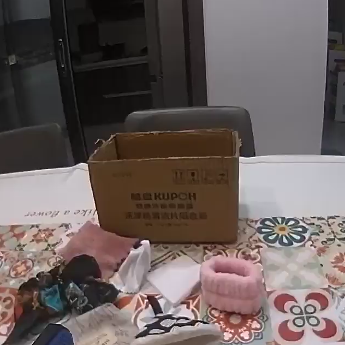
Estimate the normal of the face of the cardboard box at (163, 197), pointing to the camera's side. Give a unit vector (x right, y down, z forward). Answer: x=-0.17, y=0.42, z=-0.89
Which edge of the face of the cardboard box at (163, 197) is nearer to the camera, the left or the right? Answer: The right edge.
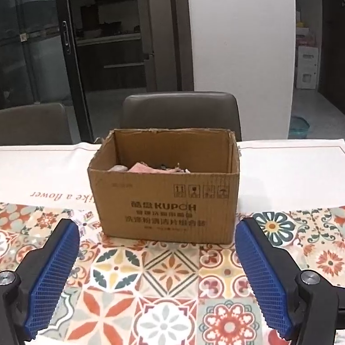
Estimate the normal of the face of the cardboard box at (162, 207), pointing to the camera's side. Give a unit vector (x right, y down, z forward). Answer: x=-0.13, y=0.57, z=-0.81
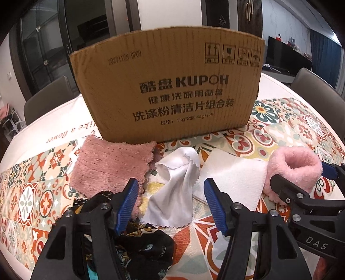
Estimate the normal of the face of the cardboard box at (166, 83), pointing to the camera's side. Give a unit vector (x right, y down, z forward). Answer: x=0.21, y=0.69, z=-0.69
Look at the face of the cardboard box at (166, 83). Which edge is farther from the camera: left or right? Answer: The right edge.
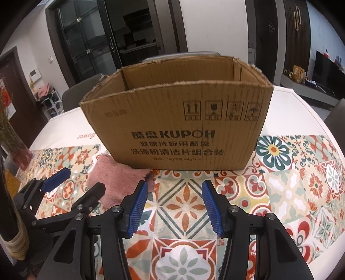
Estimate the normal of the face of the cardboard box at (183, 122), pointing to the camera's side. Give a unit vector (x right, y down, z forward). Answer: x=-0.13, y=0.73, z=-0.67
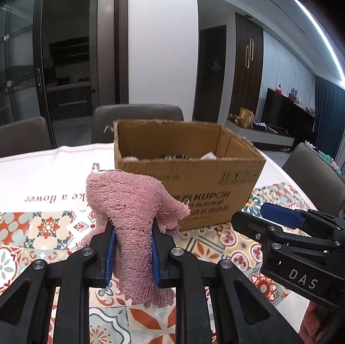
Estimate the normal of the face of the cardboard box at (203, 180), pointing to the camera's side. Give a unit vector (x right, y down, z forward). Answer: x=0.27, y=0.59, z=-0.76
